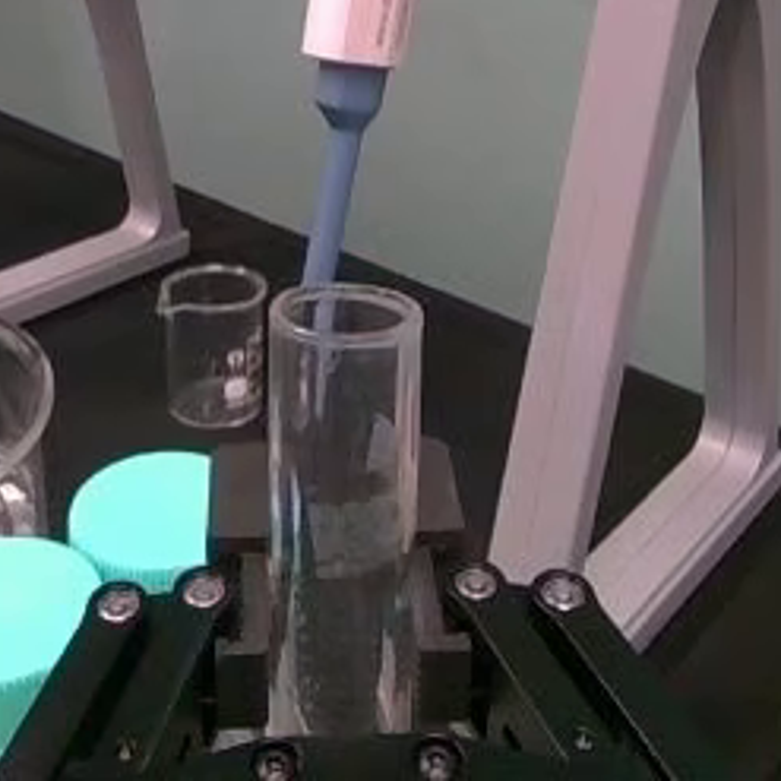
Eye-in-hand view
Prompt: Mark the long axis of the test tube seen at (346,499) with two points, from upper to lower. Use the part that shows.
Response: (346,285) and (345,737)

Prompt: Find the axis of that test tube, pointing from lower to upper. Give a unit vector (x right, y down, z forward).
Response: [0.01, -0.97, -0.23]

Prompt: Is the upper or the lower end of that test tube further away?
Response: the lower end

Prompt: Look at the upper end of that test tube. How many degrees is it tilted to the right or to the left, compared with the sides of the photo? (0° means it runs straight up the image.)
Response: 0°

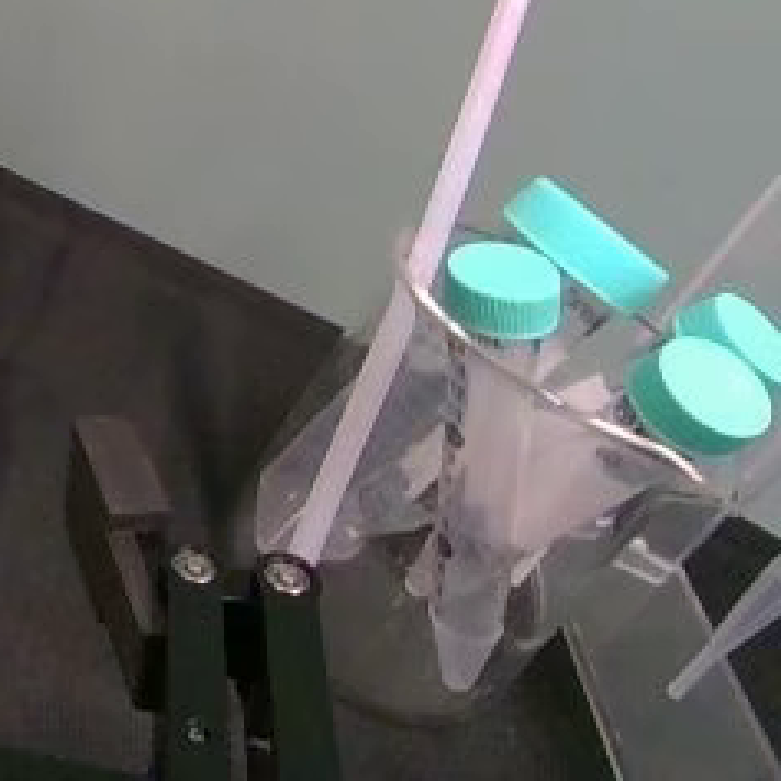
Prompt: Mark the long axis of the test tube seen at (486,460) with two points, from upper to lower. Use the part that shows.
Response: (514,244) and (456,691)

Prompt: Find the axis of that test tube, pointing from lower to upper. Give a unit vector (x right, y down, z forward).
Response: [0.12, -0.81, -0.58]

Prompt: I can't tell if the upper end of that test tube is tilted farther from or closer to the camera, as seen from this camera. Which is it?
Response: closer to the camera

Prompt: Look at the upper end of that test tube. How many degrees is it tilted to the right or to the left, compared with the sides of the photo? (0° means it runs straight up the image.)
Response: to the right by 7°

